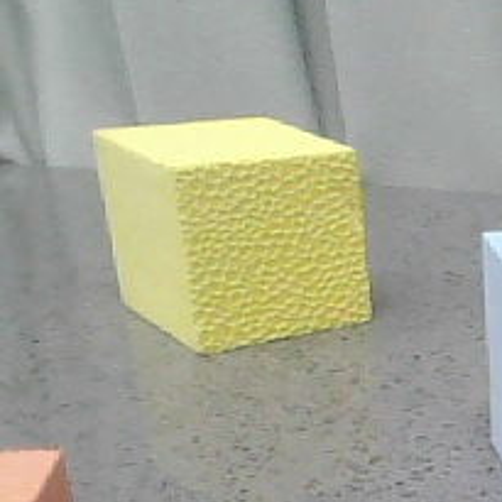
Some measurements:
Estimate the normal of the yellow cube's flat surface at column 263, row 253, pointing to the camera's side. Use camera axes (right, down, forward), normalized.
[0.42, 0.23, -0.88]

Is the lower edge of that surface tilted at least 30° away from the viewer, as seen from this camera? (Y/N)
N

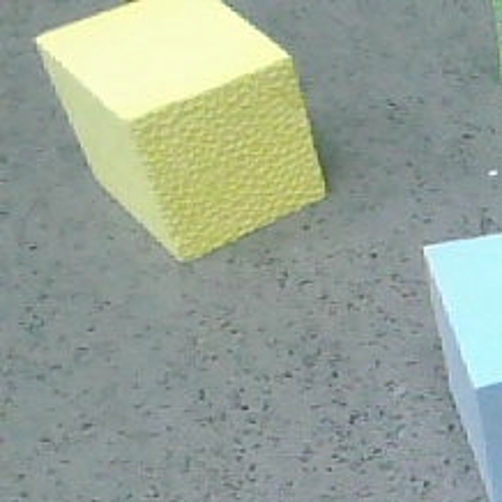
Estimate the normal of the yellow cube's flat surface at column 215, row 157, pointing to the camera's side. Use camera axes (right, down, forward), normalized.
[0.48, 0.49, -0.73]

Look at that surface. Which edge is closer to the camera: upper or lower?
upper

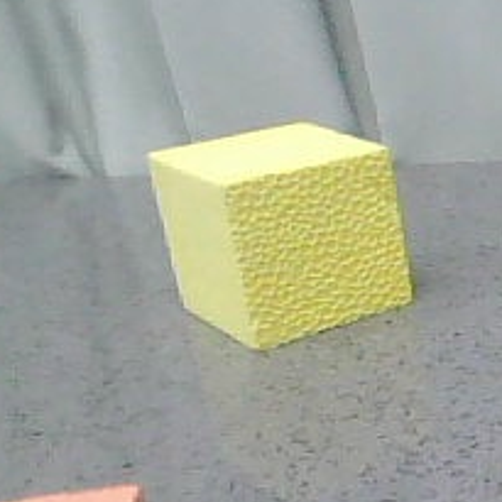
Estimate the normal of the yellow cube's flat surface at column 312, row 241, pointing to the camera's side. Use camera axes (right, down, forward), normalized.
[0.39, 0.22, -0.89]

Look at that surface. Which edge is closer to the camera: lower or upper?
upper

